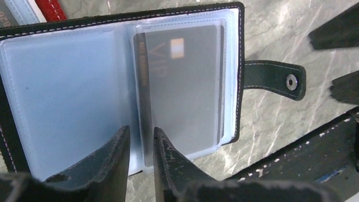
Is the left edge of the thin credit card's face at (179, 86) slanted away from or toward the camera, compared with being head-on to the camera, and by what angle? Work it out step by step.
Normal (right, down, forward): [0.55, 0.27, -0.79]
Result: 35 degrees toward
